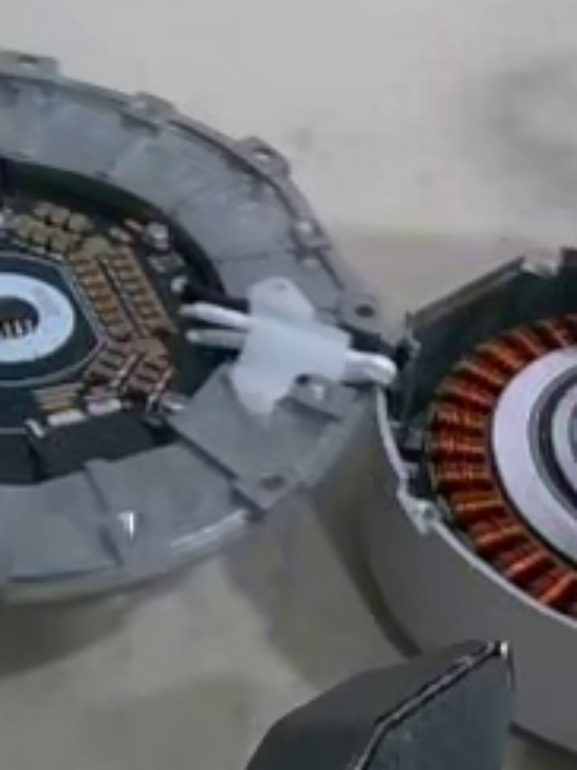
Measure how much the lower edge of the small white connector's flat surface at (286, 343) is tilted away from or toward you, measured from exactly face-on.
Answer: 41 deg toward
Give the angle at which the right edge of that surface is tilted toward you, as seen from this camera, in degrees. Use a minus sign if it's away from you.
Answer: -2
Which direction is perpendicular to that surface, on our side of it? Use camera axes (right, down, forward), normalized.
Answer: x=0.03, y=-0.64, z=-0.77
